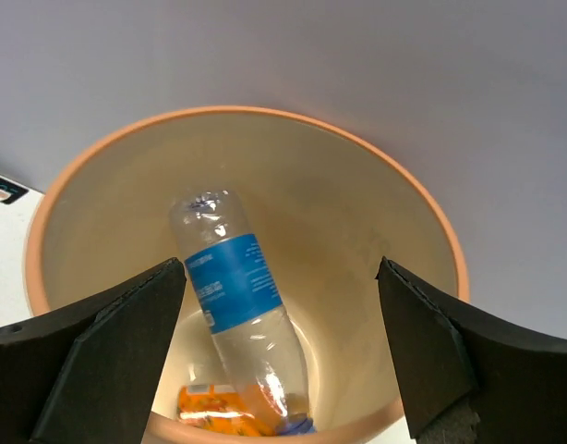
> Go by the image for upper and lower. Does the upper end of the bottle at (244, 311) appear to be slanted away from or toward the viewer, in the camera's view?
away
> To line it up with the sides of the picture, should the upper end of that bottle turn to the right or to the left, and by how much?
turn it right by 21 deg
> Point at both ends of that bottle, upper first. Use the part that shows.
(200, 193) and (293, 441)
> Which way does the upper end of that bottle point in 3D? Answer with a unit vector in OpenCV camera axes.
x=-0.38, y=-0.87, z=0.31
